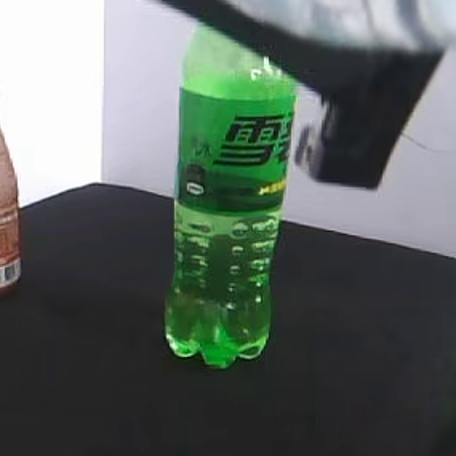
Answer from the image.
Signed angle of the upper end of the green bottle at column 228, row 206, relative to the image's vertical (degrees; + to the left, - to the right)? -6
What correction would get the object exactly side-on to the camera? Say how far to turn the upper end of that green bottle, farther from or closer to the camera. turn it 24 degrees farther from the camera
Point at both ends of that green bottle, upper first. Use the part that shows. column 245, row 30 and column 213, row 367
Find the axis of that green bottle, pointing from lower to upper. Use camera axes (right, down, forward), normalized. x=0.08, y=-0.90, z=-0.42
